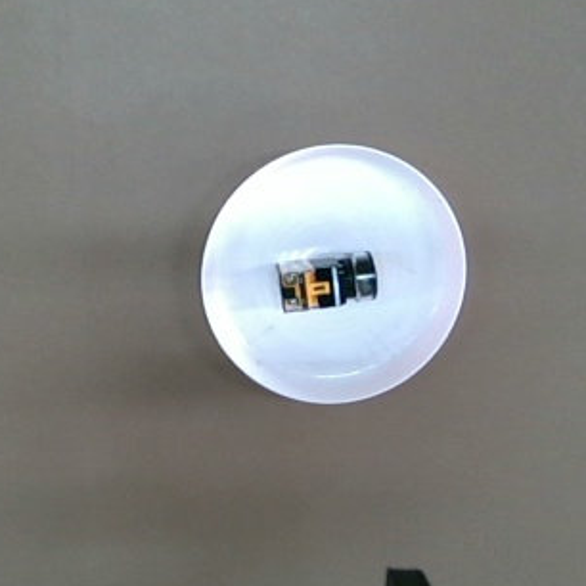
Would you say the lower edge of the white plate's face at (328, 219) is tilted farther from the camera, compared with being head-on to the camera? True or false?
True.
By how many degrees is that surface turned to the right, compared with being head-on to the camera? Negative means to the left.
8
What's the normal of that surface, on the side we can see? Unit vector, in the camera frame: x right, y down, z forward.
(0.09, 0.24, -0.97)
